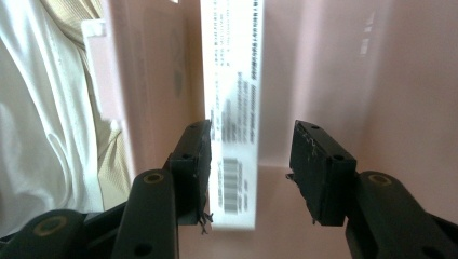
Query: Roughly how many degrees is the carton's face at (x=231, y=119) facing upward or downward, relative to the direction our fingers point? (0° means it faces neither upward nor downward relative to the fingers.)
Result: Down by 3°.
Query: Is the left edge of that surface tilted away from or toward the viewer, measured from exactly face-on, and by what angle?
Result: Away by 5°.
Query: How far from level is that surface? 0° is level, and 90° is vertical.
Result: 3°.
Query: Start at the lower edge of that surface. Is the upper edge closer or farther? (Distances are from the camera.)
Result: Closer.
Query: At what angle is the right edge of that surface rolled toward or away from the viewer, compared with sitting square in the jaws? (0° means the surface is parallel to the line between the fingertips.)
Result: Toward by 6°.
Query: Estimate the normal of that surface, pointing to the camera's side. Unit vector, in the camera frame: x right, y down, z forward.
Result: [-0.10, 0.36, -0.93]
